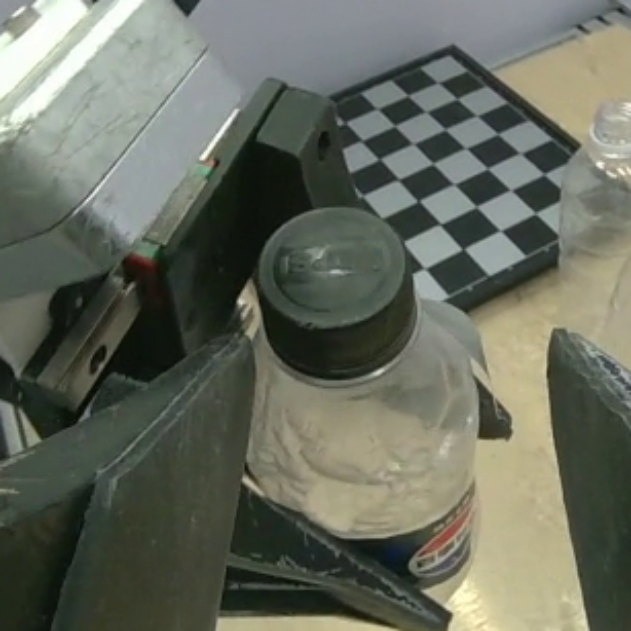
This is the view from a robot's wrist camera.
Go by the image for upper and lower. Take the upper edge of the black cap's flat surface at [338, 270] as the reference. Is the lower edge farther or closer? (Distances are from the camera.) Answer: Closer.
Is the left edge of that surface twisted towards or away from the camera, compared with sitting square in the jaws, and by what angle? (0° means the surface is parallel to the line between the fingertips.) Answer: Towards the camera by 2 deg.
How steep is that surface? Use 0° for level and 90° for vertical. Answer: 13 deg.
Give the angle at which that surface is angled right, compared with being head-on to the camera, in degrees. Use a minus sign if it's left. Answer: -3
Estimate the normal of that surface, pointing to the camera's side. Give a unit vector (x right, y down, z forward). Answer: (-0.07, -0.47, -0.88)
